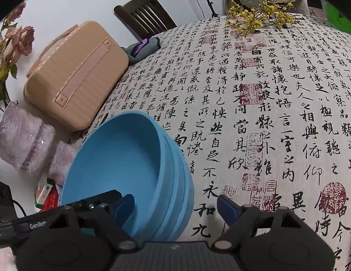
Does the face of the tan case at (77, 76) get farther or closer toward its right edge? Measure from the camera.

farther

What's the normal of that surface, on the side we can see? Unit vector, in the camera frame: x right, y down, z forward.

[0.84, 0.05, -0.54]

